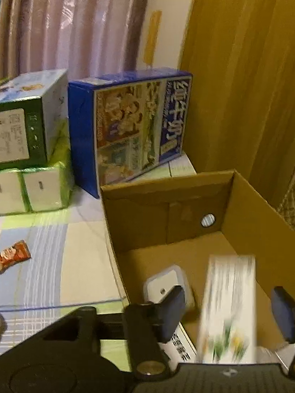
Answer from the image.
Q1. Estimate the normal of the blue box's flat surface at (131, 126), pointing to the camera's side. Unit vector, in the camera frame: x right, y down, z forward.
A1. [0.71, 0.40, -0.57]

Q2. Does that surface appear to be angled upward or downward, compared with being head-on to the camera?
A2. downward

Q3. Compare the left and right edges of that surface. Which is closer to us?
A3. the left edge

